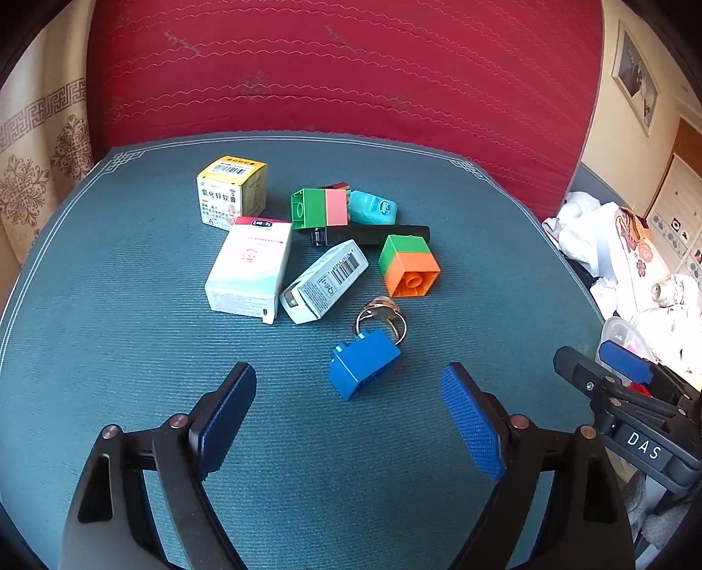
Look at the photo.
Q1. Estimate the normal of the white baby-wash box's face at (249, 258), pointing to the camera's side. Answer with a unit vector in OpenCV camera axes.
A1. x=0.20, y=-0.64, z=-0.74

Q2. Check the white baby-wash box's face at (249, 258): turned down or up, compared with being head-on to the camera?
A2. up

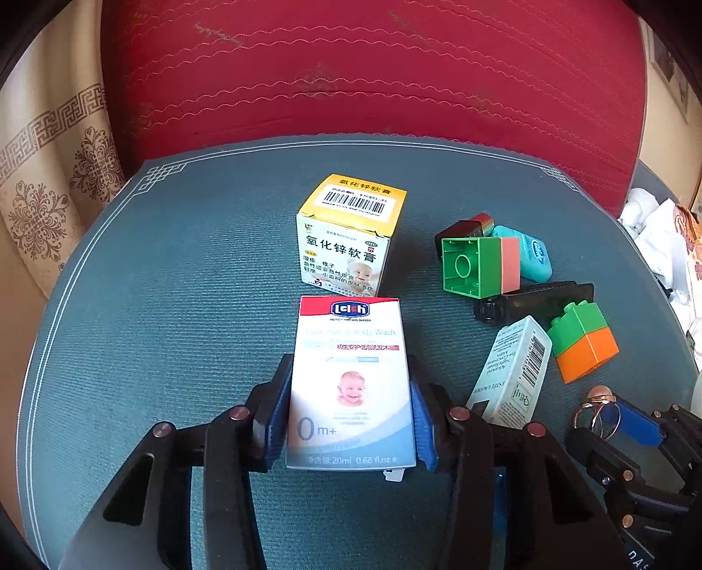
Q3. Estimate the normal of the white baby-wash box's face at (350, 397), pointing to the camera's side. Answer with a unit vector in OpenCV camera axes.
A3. x=0.07, y=-0.62, z=-0.78

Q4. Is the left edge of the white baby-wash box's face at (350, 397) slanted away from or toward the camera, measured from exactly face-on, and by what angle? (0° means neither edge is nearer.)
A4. 4 deg toward

